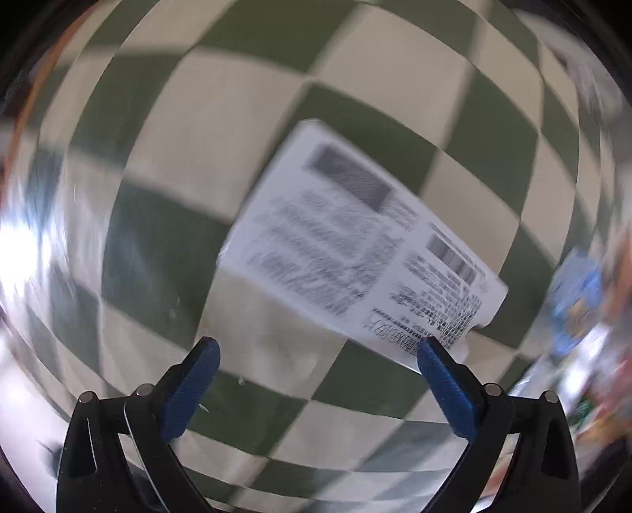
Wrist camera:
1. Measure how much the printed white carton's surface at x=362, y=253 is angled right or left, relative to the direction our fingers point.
5° right
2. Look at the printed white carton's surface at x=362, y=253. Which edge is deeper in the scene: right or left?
Right
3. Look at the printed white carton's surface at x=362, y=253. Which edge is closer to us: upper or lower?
Upper
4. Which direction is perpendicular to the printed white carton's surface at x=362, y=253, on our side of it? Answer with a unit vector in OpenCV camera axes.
[0.10, 0.17, -0.98]
